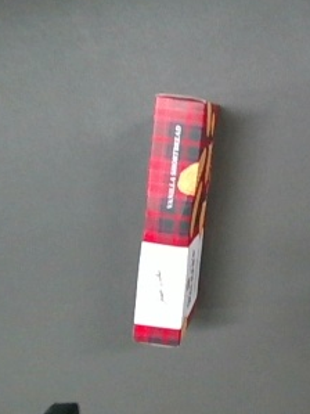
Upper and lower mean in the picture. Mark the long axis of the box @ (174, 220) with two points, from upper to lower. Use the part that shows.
(188, 97) and (161, 344)
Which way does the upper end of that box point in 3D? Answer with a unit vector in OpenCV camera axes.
x=0.10, y=-0.97, z=-0.21
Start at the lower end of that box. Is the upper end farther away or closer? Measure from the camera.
Closer
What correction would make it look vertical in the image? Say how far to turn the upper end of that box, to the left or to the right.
Turn it to the left by 6 degrees
